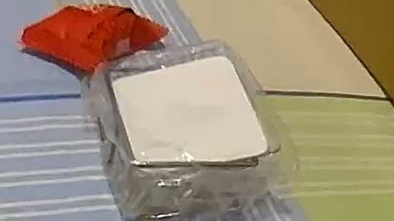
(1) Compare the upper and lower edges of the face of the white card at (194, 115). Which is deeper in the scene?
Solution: upper
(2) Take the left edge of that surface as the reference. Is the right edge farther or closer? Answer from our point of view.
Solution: farther
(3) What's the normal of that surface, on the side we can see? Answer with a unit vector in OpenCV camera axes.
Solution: x=0.11, y=-0.68, z=-0.72
